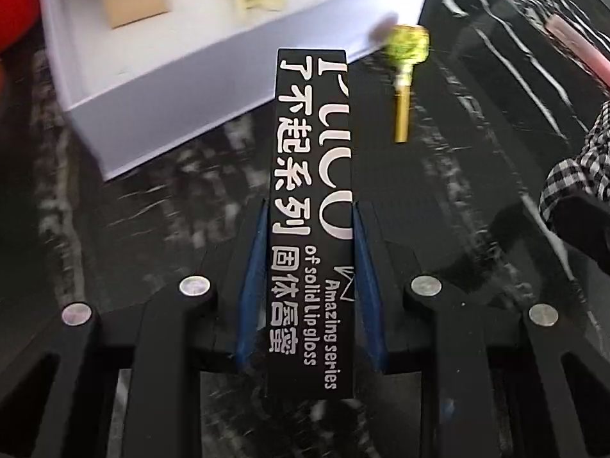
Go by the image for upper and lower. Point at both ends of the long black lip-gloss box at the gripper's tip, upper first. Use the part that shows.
(x=314, y=48) and (x=308, y=398)
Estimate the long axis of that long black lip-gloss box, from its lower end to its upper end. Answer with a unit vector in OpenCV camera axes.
[0.02, -0.98, 0.20]
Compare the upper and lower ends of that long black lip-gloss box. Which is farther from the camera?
The upper end.
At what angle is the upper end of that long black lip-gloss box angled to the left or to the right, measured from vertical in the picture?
1° to the right.
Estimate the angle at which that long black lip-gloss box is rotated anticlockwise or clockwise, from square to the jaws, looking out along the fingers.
2° clockwise.
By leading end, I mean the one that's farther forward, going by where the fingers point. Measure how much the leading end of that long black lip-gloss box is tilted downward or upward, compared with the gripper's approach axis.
46° upward.
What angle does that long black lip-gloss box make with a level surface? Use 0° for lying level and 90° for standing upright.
7°.
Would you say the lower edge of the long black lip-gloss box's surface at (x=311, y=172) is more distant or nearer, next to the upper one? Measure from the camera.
Nearer.
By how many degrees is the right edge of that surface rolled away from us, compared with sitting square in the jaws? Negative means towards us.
1
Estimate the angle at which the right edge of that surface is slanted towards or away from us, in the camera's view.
3° away from us.
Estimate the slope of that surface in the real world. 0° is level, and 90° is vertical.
6°.
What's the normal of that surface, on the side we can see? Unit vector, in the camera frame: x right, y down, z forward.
[0.03, -0.21, -0.98]
